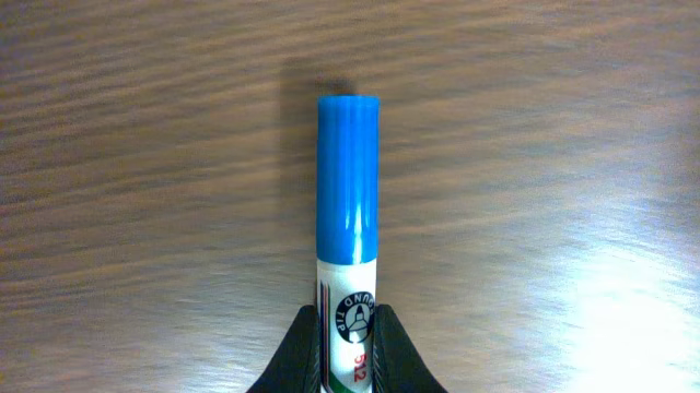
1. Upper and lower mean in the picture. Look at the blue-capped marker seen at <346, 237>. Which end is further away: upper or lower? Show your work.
Ends: lower <346, 392>; upper <347, 95>
Axis, upper to lower (right, down, forward): (0.00, 1.00, 0.07)
Result: The lower end
